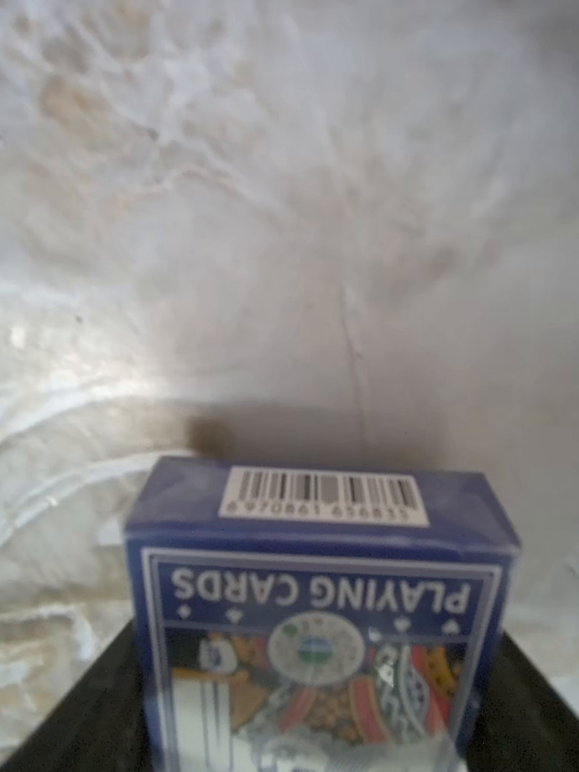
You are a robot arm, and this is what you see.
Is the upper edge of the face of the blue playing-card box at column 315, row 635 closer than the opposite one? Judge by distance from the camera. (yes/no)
yes
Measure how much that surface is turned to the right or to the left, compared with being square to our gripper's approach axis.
0°
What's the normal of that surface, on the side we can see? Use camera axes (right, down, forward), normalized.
(-0.05, 0.36, -0.93)
